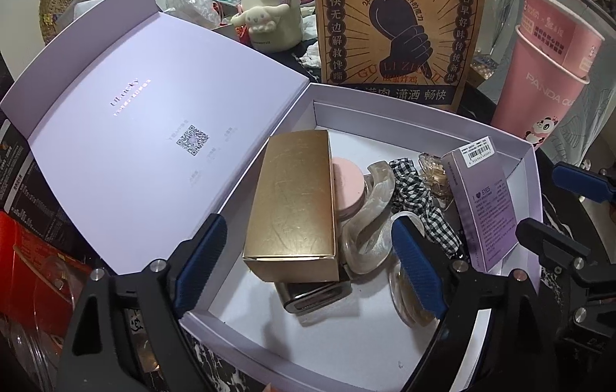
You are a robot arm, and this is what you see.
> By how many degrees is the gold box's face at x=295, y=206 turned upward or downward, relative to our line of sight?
37 deg up
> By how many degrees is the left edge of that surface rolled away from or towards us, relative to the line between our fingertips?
10 deg away
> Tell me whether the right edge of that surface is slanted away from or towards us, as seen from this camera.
towards
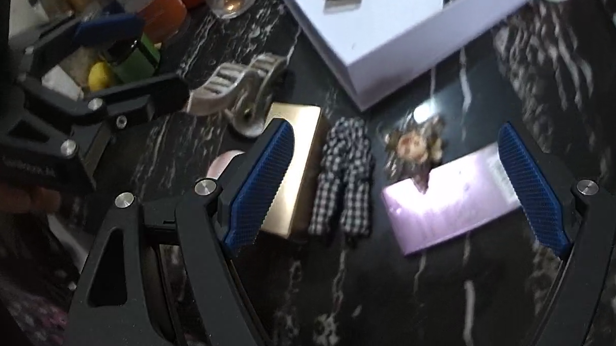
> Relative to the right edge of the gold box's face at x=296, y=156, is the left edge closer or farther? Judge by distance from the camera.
farther
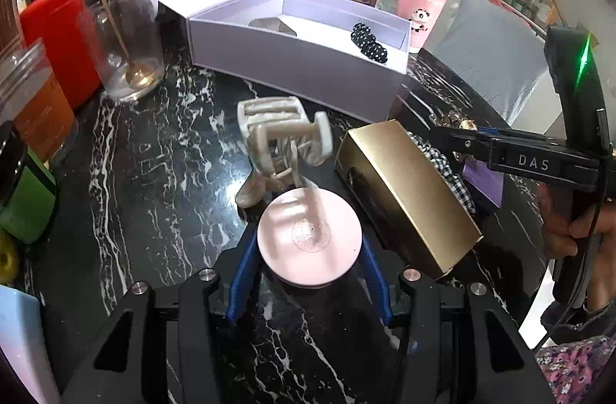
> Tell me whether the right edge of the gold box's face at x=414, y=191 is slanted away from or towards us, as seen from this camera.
away
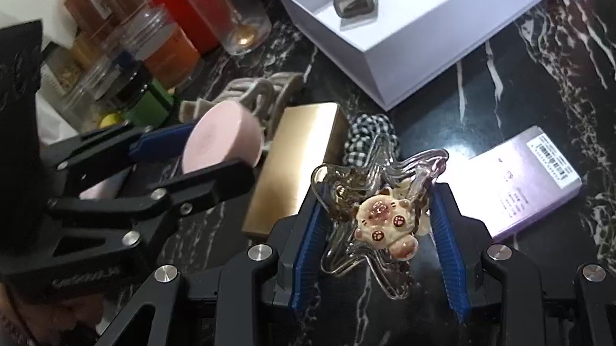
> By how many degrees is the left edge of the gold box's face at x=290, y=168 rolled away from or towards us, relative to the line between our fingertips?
16 deg away
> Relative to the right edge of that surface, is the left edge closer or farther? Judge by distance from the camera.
farther
